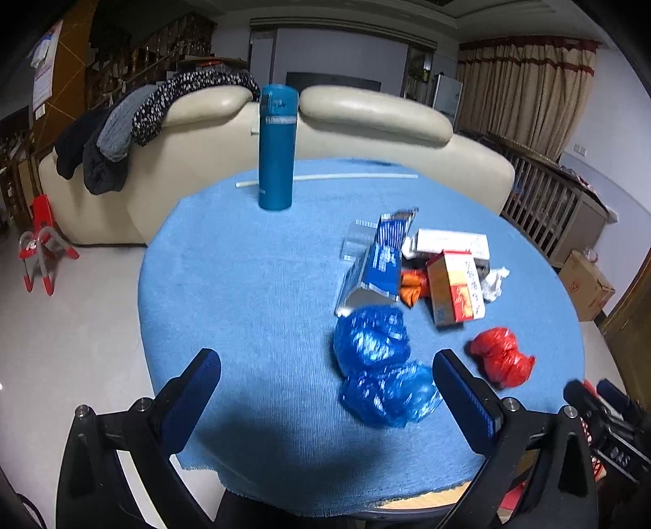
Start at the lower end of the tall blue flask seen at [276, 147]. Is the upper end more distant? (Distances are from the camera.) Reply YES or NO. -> NO
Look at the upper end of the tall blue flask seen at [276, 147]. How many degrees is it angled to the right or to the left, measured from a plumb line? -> 1 degree left
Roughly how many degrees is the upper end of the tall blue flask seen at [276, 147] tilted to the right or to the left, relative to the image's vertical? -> 2 degrees right
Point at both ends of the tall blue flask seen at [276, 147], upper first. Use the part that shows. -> [280, 84] and [276, 211]
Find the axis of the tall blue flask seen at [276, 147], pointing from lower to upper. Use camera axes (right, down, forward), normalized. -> [0.11, -0.74, -0.66]
